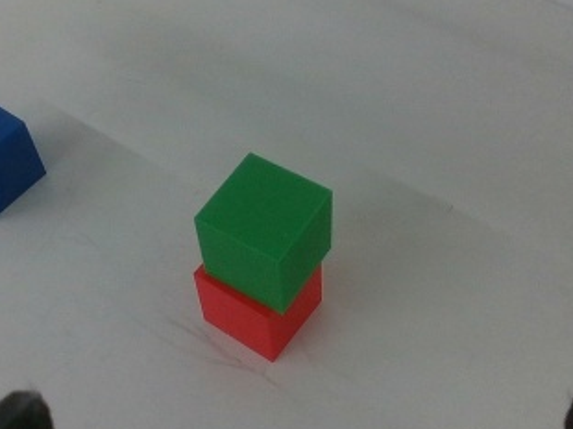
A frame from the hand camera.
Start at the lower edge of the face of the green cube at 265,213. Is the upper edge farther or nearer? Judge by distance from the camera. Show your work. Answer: Normal (right, down, forward): (-0.03, -0.54, -0.84)
Result: farther
